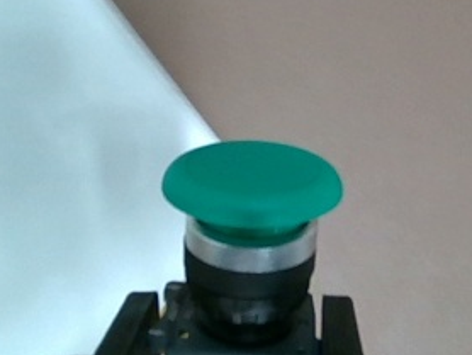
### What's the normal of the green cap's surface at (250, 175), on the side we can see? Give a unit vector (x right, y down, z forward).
(0.01, -0.88, -0.47)

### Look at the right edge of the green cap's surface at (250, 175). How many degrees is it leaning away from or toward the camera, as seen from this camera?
Away by 2°.

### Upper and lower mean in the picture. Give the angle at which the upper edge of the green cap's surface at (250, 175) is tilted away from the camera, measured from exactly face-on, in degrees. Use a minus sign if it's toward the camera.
62

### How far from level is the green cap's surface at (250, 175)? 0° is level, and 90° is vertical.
64°.

